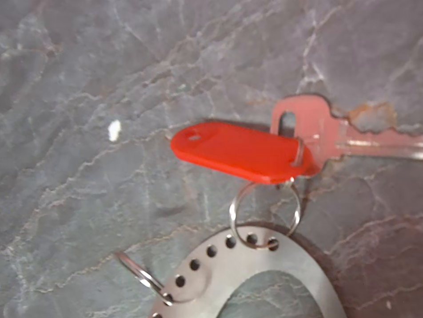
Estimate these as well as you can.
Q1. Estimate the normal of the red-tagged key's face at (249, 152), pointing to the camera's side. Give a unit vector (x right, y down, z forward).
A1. [-0.23, -0.82, -0.52]

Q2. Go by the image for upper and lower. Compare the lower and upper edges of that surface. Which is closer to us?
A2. The lower edge

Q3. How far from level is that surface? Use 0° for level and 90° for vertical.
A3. 42°

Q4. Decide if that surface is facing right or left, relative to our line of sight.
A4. Left

